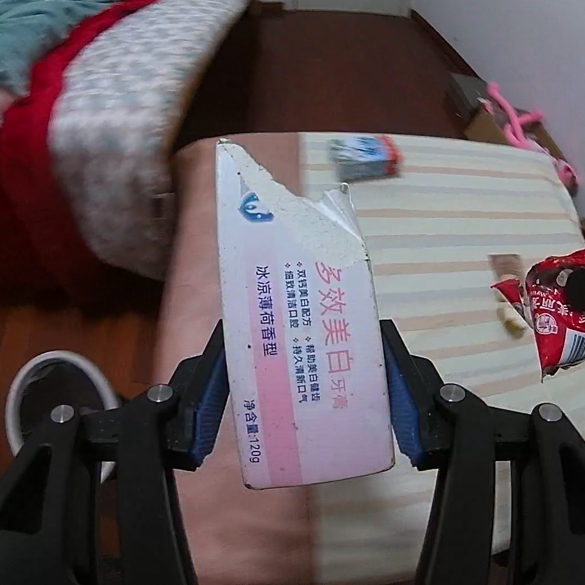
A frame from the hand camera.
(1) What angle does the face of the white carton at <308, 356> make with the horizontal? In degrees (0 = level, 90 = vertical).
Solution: 15 degrees
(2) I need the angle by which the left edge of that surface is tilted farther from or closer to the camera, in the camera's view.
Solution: 3 degrees closer
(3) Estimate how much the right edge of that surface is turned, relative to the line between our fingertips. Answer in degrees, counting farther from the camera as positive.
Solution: 1
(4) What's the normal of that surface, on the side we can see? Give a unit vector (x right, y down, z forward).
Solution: x=0.00, y=-0.20, z=-0.98
